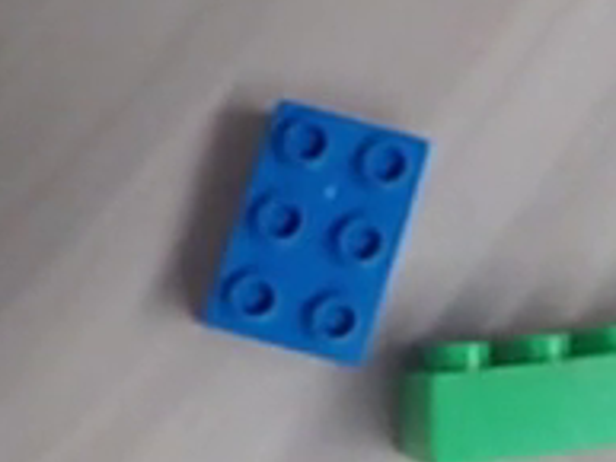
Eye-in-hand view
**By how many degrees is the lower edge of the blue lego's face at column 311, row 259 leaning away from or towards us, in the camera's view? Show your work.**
Normal (right, down, forward): x=0.13, y=-0.06, z=-0.99
Result: towards us by 2°

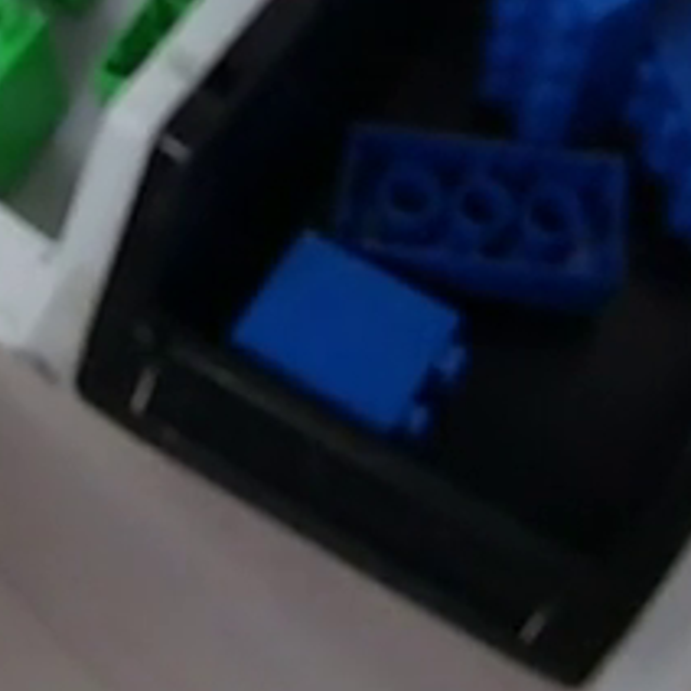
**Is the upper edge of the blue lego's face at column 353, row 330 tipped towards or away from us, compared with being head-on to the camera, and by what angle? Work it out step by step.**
Normal (right, down, forward): x=0.03, y=-0.35, z=-0.94
Result: away from us by 21°

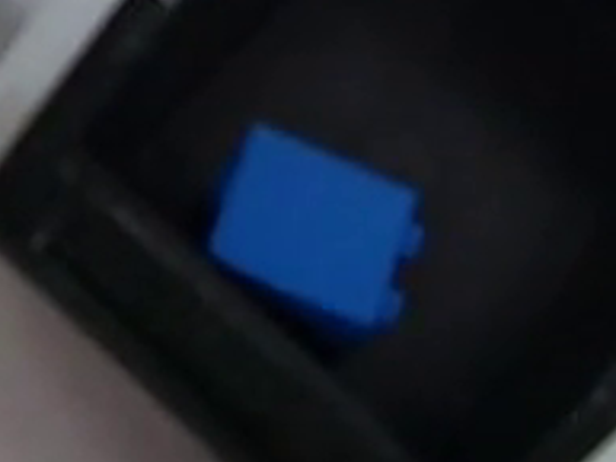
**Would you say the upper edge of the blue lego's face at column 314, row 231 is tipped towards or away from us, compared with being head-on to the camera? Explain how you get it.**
Normal (right, down, forward): x=0.32, y=-0.29, z=-0.90
Result: away from us

